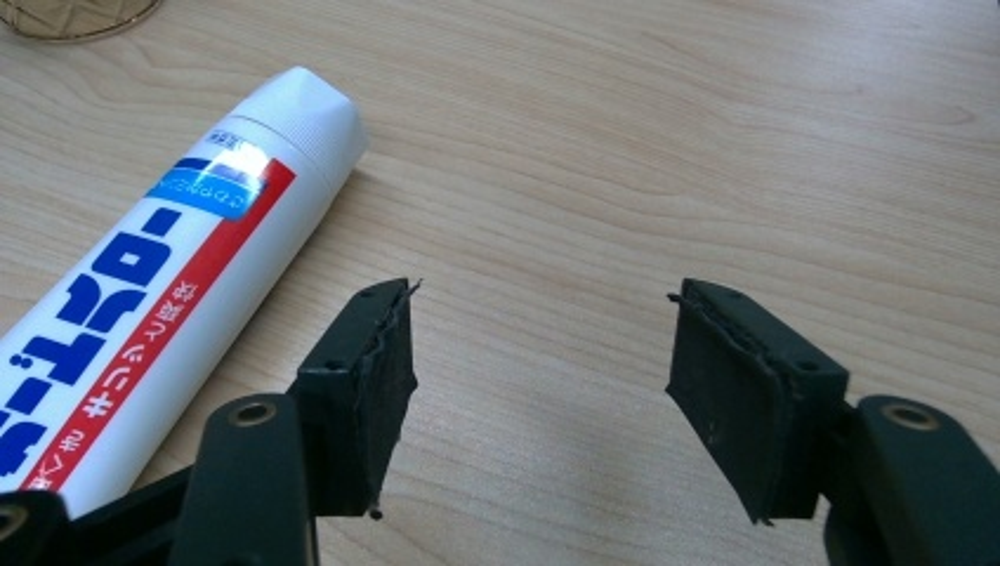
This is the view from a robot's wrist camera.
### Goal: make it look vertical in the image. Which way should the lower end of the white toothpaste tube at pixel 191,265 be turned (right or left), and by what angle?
turn it right by 39°

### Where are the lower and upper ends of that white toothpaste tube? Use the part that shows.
5,496 and 333,87

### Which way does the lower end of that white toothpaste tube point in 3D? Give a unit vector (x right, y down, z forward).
x=-0.43, y=0.82, z=-0.37

